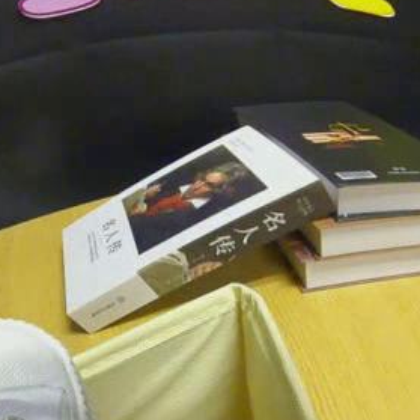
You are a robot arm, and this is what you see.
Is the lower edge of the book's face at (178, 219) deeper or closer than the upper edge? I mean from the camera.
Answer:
closer
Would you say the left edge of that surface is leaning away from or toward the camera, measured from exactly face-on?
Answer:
away from the camera
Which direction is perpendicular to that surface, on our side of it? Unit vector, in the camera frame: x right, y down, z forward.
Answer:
(-0.49, -0.71, -0.50)
